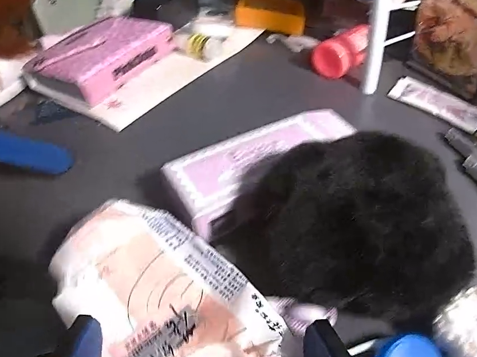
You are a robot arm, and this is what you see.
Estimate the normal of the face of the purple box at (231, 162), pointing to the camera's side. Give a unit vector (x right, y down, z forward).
(-0.02, -0.69, -0.72)

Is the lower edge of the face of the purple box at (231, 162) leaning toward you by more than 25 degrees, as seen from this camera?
Yes

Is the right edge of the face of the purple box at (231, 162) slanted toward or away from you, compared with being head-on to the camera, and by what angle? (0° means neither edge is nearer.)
3 degrees toward

